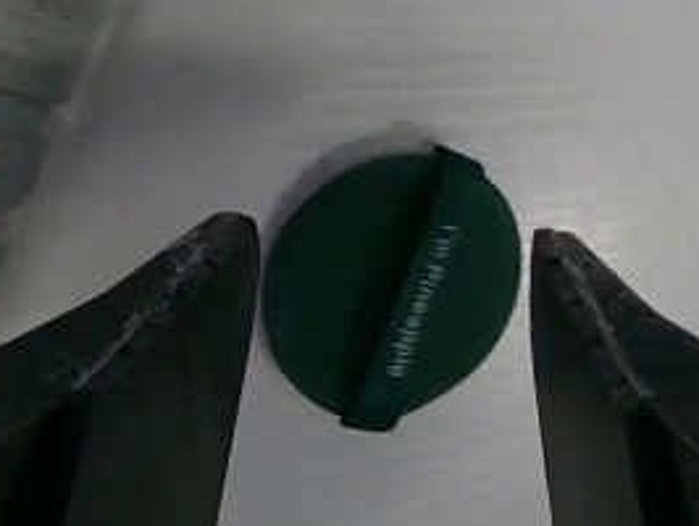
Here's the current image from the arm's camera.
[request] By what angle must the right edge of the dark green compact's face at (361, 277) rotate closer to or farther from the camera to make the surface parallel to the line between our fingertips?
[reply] turn it closer to the camera by 20 deg
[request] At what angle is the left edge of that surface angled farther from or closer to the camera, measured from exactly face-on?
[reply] closer to the camera by 17 deg
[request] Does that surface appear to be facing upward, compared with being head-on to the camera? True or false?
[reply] false
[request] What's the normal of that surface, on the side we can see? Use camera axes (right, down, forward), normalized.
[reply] x=0.26, y=0.29, z=-0.92
